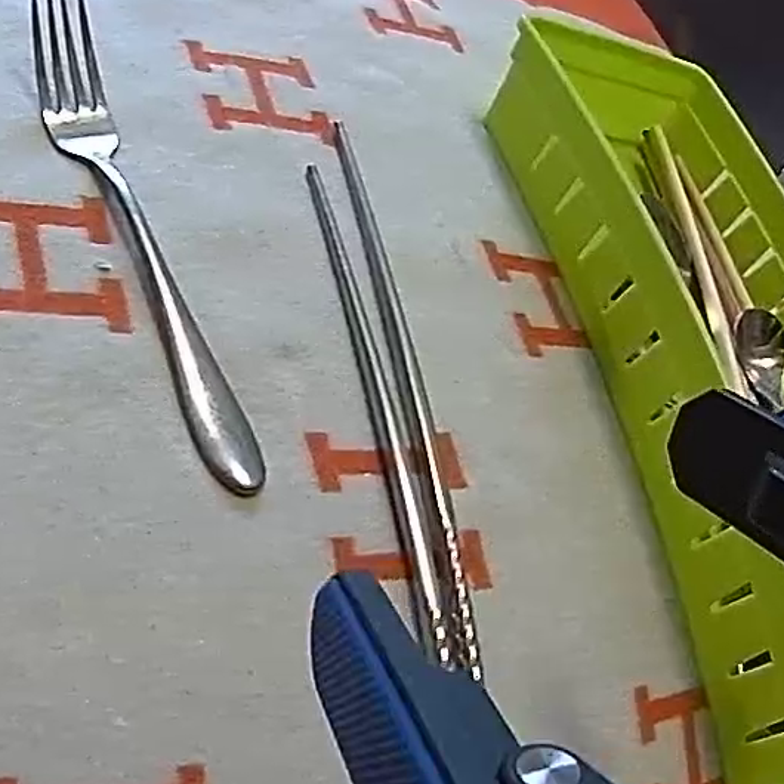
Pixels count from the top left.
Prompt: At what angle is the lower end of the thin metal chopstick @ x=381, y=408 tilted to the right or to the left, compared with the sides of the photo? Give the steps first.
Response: Ends: lower x=438, y=653; upper x=308, y=166
Result: 15° to the right

